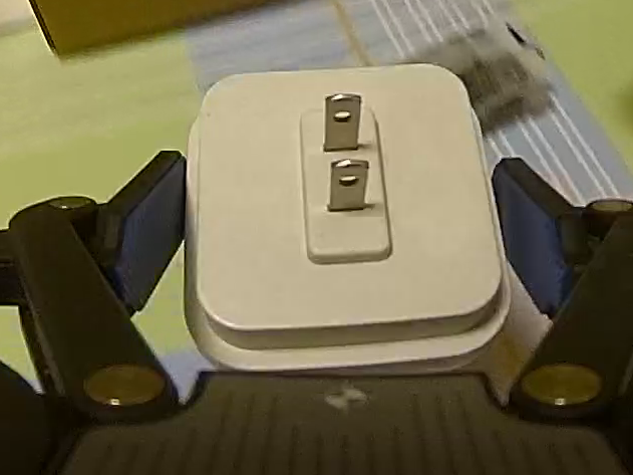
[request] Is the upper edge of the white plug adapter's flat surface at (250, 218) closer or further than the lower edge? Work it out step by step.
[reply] Normal (right, down, forward): (-0.04, -0.40, -0.92)
Result: Further.
